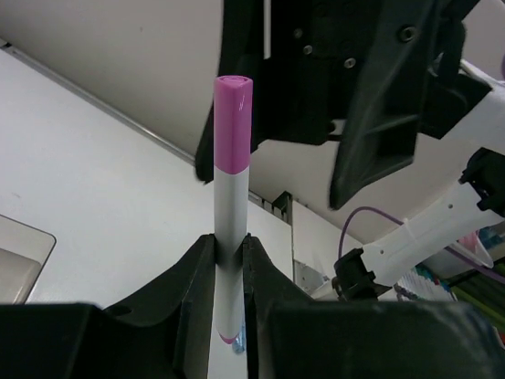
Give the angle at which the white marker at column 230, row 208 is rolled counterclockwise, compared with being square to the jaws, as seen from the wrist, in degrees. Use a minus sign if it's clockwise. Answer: -2
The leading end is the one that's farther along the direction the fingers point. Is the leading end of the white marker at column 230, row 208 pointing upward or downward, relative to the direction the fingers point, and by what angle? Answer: Upward by 71°
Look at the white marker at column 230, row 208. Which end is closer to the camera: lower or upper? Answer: The upper end
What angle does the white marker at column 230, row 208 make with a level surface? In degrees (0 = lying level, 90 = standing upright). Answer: 56°
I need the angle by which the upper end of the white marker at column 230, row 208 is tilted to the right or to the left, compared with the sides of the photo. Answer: To the right by 1°
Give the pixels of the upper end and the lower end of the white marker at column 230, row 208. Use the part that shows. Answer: column 232, row 76 and column 228, row 342
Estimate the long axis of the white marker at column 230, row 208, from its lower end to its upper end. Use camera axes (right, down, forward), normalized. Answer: [0.04, -0.87, -0.49]
